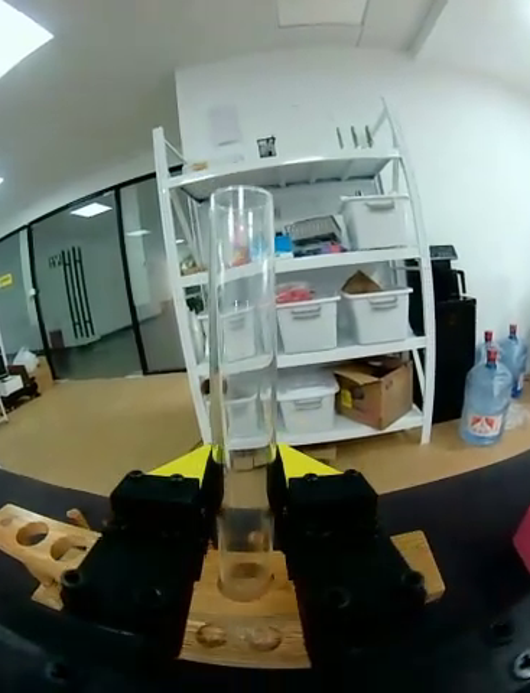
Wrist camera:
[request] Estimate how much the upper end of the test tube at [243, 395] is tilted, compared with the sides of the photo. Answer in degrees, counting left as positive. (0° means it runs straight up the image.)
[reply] 1
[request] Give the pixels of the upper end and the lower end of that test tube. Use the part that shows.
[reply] [241, 186] and [248, 601]
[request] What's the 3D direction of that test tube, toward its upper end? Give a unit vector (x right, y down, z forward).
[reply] [-0.02, -1.00, 0.06]
